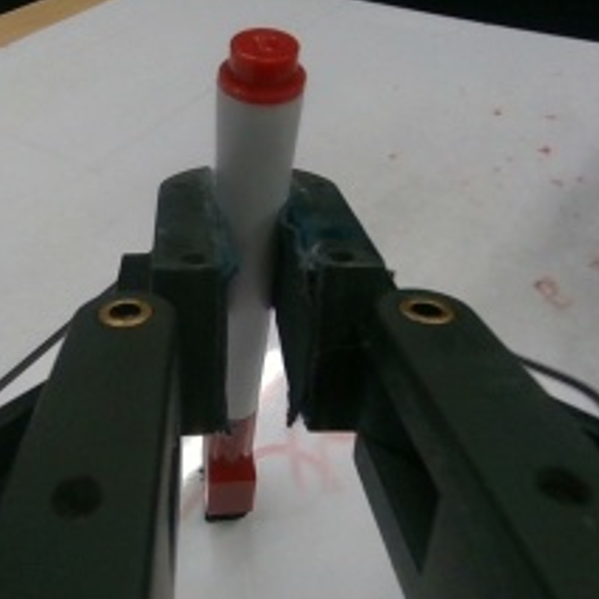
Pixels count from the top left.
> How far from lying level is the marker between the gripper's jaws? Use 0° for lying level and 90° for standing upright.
81°.
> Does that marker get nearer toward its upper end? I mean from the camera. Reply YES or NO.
YES
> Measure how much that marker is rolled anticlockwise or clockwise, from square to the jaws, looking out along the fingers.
Clockwise by 1°.
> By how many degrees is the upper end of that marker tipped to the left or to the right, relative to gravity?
Right by 2°.
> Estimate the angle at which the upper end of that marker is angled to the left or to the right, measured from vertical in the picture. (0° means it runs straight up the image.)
Right by 4°.
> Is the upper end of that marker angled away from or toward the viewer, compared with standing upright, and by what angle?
Away by 9°.
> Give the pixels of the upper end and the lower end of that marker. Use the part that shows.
264,29 and 232,521
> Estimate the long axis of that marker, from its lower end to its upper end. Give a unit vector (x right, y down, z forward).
[0.10, -0.82, -0.57]
